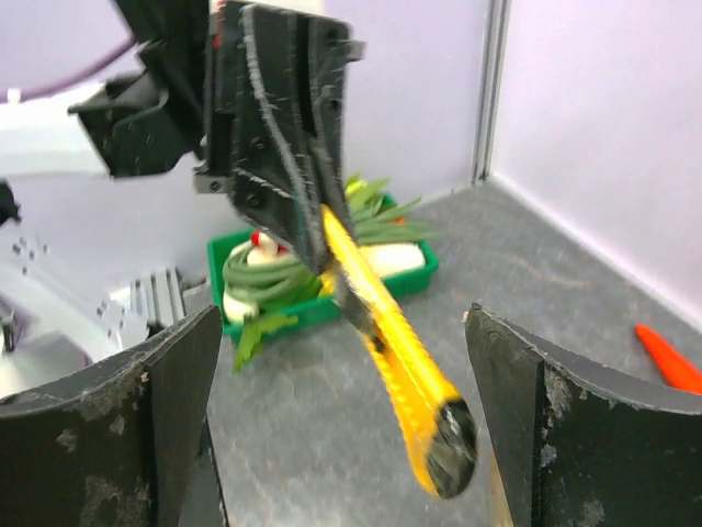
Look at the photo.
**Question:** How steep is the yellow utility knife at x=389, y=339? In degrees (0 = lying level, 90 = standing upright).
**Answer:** 6 degrees

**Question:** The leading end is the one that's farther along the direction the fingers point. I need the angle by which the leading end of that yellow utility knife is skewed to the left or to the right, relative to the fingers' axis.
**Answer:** 21 degrees to the left

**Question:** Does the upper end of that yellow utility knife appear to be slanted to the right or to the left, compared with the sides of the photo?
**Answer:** to the left

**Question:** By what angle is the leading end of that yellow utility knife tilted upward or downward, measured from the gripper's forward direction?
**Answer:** 4 degrees downward

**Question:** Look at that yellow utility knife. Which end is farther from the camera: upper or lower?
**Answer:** the upper end

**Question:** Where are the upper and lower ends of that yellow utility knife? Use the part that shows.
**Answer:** x=318, y=207 and x=469, y=489

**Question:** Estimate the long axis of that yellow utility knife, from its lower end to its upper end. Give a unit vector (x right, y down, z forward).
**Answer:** x=-0.37, y=-0.68, z=0.64

